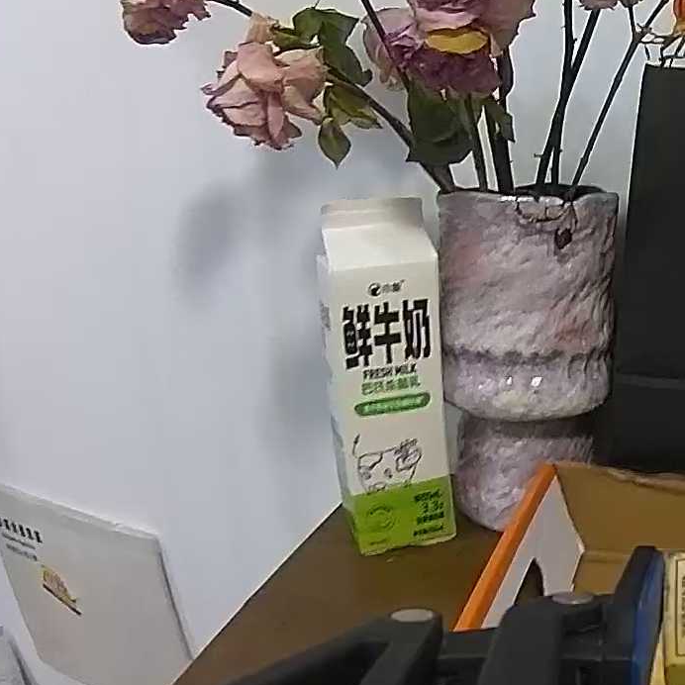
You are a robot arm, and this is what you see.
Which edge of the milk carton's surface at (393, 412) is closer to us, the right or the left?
left
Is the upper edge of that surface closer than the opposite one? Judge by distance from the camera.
yep
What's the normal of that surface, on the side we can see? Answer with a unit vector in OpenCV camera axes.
[0.13, 0.23, -0.96]
